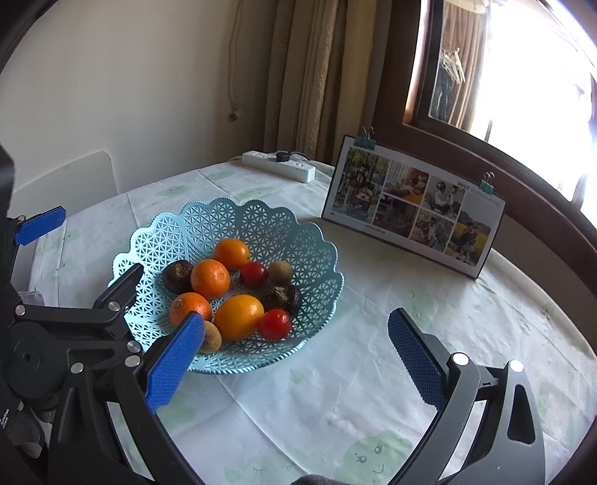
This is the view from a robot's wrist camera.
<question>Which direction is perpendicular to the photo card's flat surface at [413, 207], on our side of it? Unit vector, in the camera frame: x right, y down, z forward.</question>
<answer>(-0.36, 0.23, -0.90)</answer>
